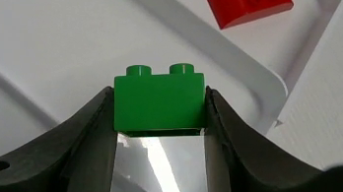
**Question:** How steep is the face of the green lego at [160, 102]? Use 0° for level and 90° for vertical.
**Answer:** 15°

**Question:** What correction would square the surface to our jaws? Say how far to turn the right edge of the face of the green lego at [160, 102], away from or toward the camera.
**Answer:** turn it 1° away from the camera

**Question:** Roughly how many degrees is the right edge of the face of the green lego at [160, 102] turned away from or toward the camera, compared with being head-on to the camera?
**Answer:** 4° toward

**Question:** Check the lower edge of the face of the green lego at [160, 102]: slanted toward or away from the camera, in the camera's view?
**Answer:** toward

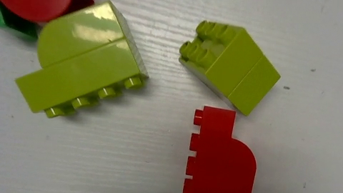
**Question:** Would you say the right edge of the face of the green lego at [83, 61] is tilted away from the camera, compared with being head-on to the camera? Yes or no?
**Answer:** no

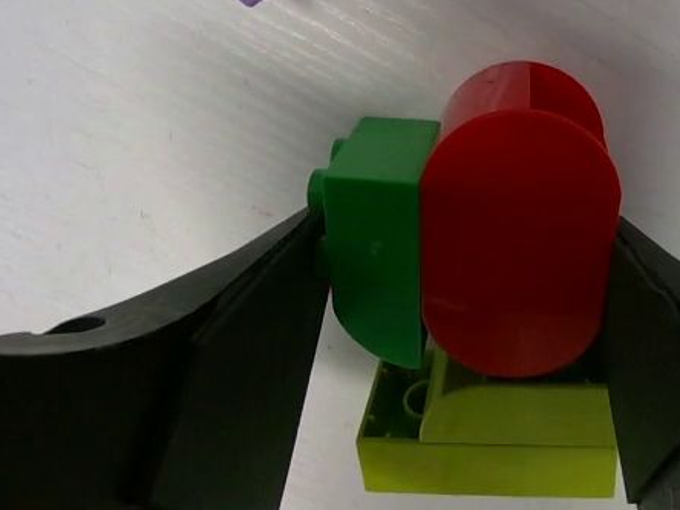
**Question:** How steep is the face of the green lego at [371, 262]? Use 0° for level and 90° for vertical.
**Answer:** 4°

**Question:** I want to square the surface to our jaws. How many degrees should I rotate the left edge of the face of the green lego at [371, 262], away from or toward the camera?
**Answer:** turn it 6° toward the camera

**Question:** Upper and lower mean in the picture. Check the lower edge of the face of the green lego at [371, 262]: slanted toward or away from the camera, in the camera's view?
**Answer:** away

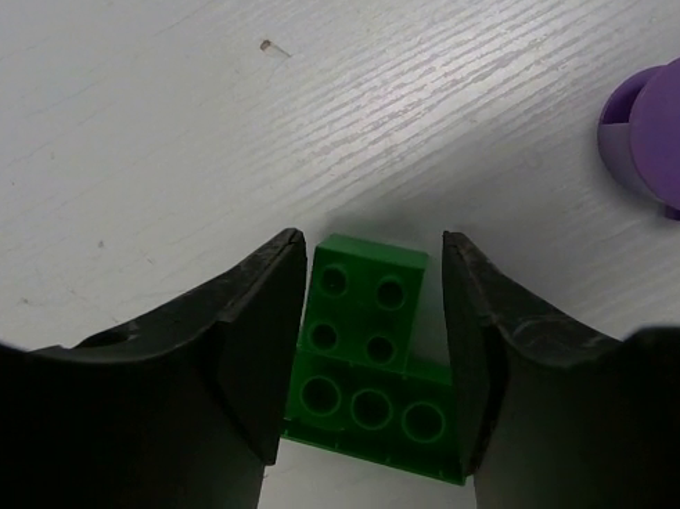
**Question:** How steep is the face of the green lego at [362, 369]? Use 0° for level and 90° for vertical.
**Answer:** 6°

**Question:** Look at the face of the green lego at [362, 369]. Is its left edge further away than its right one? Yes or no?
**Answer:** yes

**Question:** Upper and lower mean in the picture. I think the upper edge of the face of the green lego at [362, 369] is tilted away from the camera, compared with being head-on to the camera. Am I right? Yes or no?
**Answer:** no

